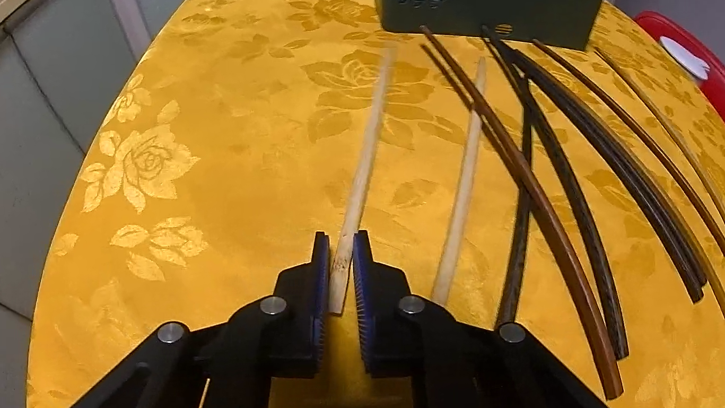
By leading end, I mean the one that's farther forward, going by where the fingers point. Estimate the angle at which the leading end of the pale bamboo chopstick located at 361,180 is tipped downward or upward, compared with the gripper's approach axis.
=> 36 deg upward
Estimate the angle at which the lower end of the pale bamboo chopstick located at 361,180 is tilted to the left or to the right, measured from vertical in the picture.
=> 13 deg to the left
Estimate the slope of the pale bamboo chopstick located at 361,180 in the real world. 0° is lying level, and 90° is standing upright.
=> 0 deg
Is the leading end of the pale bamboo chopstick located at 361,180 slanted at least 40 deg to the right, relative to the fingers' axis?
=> no
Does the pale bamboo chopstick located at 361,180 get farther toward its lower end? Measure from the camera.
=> no
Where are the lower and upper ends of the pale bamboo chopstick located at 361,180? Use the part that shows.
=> 329,312 and 390,47
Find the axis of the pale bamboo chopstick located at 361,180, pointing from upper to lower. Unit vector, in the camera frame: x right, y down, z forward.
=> x=-0.18, y=0.83, z=-0.53
